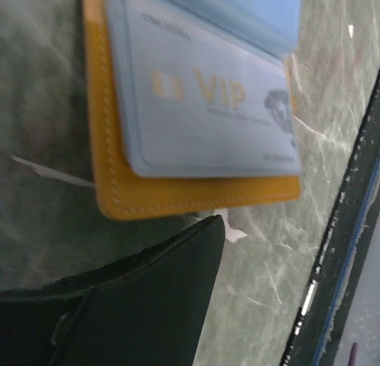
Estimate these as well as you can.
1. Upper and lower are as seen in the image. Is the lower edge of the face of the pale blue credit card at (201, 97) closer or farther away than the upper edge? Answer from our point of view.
closer
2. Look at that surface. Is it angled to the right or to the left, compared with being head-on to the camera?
right
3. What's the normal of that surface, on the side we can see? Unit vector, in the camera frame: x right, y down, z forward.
x=0.63, y=-0.13, z=-0.76
